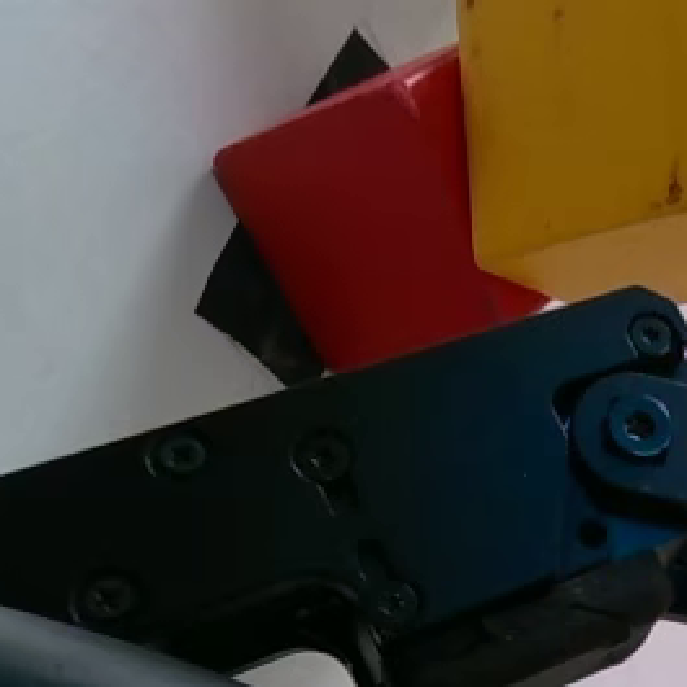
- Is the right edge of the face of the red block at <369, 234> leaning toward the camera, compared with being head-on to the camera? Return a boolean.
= true
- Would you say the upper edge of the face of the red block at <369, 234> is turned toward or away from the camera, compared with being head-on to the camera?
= toward
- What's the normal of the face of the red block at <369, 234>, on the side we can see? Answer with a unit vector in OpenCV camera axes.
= [-0.57, 0.43, -0.70]
